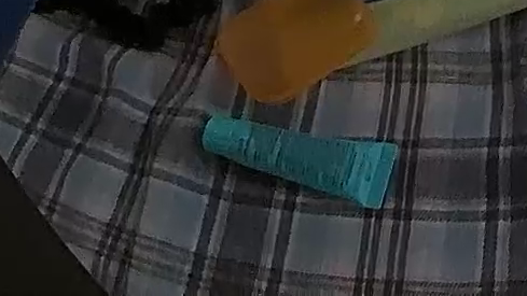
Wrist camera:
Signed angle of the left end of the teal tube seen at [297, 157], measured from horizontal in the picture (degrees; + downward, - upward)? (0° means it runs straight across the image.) -14
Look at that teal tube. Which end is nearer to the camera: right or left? right
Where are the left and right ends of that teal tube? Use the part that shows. [203, 130] and [393, 177]
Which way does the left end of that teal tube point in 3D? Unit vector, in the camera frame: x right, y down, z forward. x=-0.94, y=-0.27, z=0.19
